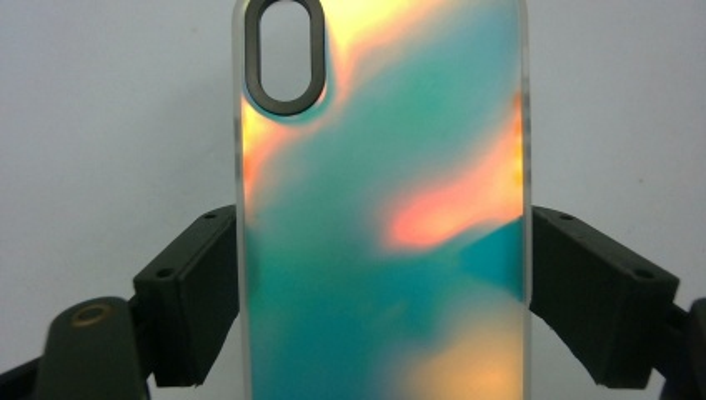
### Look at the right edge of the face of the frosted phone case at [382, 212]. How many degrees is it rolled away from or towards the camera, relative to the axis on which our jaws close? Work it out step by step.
Normal (right, down, forward): x=0.03, y=0.08, z=-1.00
Line between the fingertips: x=1.00, y=0.00, z=0.00
Result: 2 deg away

